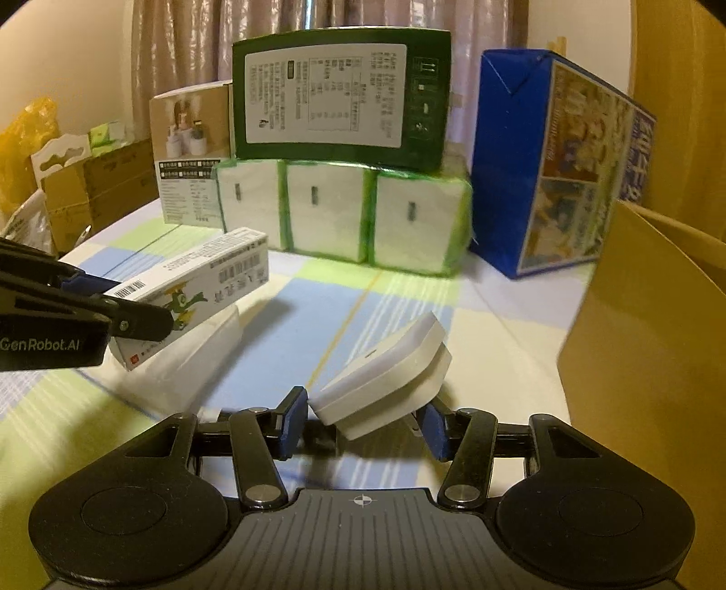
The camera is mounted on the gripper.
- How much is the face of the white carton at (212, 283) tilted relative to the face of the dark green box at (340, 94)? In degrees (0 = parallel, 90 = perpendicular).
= 73 degrees
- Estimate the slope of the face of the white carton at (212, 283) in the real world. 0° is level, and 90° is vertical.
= 89 degrees
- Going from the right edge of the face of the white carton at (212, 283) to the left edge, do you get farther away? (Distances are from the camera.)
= No
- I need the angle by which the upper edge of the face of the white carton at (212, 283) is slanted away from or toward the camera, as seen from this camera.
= 21 degrees toward the camera
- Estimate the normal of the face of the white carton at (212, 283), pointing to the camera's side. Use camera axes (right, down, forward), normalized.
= [0.84, 0.32, -0.43]
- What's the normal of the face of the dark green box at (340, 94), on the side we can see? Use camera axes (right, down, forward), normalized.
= [-0.26, 0.52, -0.81]
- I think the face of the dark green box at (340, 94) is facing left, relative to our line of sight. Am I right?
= Yes
